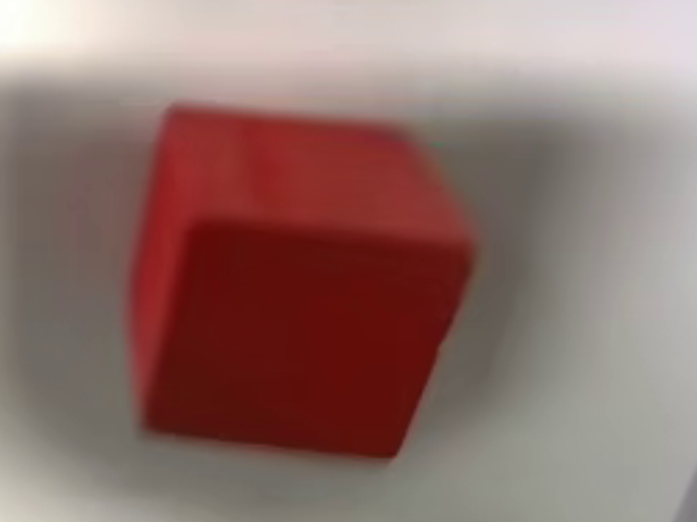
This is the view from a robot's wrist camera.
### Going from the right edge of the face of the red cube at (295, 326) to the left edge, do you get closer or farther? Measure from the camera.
Closer

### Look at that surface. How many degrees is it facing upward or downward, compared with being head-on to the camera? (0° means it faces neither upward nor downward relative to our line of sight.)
35° downward

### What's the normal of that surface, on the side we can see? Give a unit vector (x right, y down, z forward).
[0.22, 0.51, -0.83]

